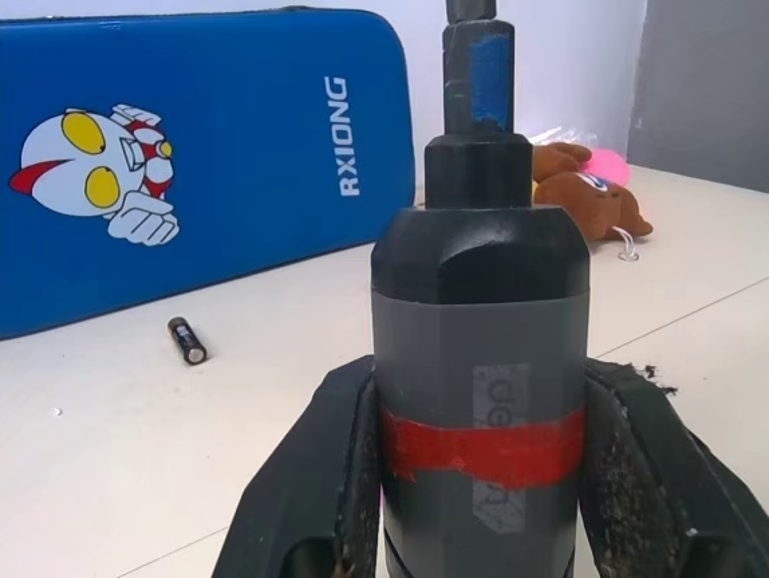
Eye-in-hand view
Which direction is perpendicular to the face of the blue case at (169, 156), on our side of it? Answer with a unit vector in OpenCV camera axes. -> x=0.50, y=0.35, z=-0.79
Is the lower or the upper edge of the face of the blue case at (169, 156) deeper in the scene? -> The lower edge.
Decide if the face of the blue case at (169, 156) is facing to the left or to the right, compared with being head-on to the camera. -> To the right.
